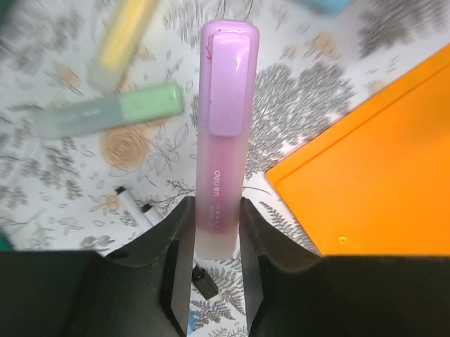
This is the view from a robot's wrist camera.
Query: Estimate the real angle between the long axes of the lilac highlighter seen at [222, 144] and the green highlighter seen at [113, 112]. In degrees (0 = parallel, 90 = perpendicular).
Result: 75°
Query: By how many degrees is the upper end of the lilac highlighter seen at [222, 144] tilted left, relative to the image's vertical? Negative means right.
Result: -4
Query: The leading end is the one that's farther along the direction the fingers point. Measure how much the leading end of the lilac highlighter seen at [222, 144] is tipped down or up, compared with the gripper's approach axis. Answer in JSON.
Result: {"direction": "up", "degrees": 65}
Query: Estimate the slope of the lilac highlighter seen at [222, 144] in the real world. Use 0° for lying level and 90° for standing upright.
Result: 14°
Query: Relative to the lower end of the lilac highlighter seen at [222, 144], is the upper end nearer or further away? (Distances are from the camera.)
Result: Nearer
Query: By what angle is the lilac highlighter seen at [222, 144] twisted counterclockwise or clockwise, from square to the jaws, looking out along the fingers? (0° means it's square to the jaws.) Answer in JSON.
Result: {"direction": "clockwise", "degrees": 3}
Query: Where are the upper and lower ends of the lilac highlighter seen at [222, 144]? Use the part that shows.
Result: [230, 20] and [215, 259]
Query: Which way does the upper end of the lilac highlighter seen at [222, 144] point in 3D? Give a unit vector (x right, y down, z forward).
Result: x=0.06, y=-0.91, z=-0.42
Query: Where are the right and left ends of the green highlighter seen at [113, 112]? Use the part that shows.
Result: [183, 96] and [32, 129]
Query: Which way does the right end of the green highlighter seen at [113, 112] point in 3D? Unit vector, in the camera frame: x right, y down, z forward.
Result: x=0.98, y=-0.17, z=-0.10
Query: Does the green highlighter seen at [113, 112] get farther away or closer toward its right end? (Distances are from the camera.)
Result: Closer
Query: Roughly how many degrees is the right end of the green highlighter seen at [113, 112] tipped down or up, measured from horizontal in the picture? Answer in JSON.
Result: {"direction": "up", "degrees": 12}
